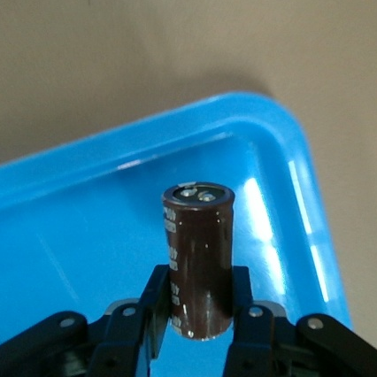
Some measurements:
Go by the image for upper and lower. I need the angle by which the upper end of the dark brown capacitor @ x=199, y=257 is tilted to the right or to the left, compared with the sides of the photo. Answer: 2 deg left
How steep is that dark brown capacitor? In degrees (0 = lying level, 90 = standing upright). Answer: 0 deg
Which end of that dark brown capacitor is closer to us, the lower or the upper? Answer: Upper
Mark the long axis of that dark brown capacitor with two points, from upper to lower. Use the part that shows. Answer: x=196, y=182 and x=201, y=340
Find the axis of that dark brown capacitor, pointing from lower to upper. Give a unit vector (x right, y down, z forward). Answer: (-0.04, -0.96, -0.28)
